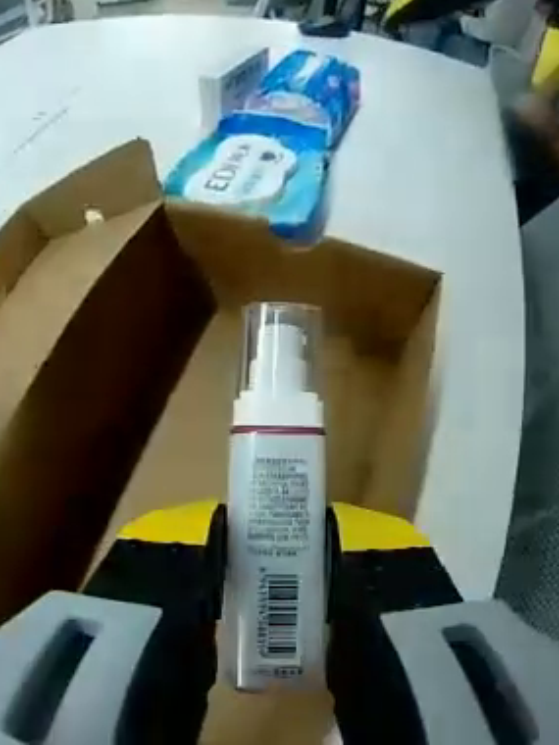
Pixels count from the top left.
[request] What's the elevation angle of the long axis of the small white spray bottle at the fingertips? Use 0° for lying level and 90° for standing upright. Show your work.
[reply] Ends: upper (279, 303); lower (275, 691)
Axis, lower to upper (right, down, forward): x=0.01, y=-0.94, z=0.33
Up: x=0.04, y=-0.44, z=-0.90
Result: 6 deg
